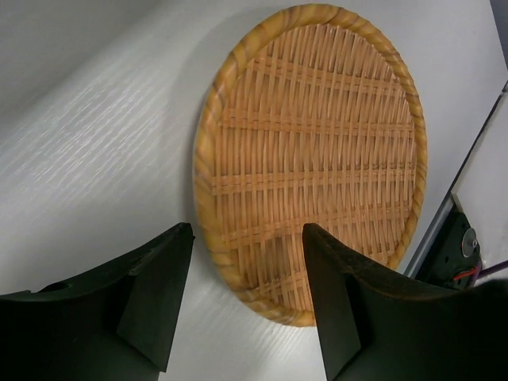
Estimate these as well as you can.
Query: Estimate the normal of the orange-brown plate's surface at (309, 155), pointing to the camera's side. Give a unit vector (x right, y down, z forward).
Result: (0.53, 0.08, -0.84)
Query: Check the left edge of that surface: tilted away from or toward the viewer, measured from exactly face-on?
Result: Toward the viewer
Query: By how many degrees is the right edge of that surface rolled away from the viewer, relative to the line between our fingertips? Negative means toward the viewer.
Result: 33
